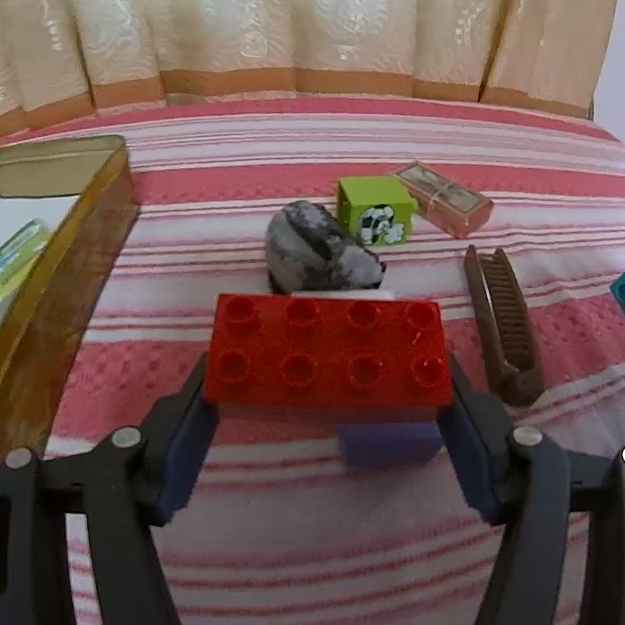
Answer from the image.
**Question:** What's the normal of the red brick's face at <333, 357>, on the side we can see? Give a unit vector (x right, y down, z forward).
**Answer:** (0.06, -0.41, -0.91)

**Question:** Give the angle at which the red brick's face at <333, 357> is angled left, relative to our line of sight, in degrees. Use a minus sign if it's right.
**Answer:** -6

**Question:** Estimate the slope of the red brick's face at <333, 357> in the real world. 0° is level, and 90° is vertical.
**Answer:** 17 degrees

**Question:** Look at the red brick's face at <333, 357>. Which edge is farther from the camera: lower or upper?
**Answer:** The upper edge

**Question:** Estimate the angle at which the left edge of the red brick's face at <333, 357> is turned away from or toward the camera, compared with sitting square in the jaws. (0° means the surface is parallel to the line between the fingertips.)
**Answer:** Toward the camera by 4 degrees

